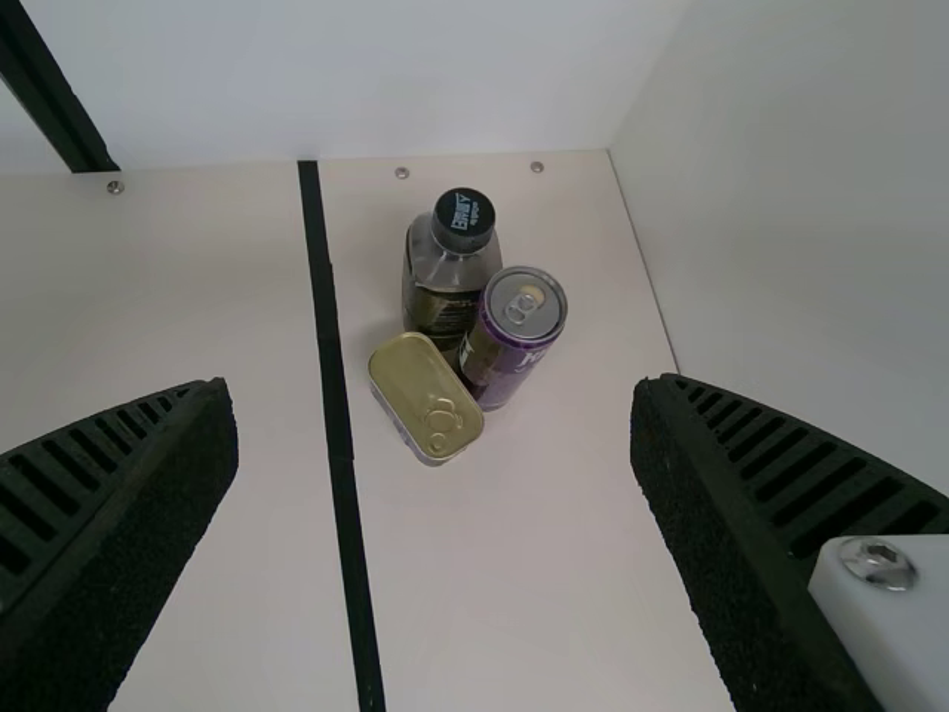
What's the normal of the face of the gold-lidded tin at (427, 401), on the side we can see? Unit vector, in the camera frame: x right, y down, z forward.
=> (0.13, -0.32, -0.94)
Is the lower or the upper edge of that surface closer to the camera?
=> Lower
